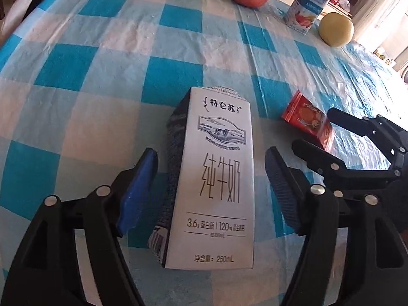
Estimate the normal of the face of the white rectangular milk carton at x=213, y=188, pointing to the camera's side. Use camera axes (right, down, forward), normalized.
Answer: x=0.34, y=-0.40, z=-0.85
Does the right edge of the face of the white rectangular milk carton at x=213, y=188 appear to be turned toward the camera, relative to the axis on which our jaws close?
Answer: Nope.
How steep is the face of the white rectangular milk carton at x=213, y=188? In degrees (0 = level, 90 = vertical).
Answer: 6 degrees.
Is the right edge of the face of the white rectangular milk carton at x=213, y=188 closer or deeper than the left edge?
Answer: Deeper.
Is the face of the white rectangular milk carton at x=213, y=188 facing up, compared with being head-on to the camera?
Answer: Yep.
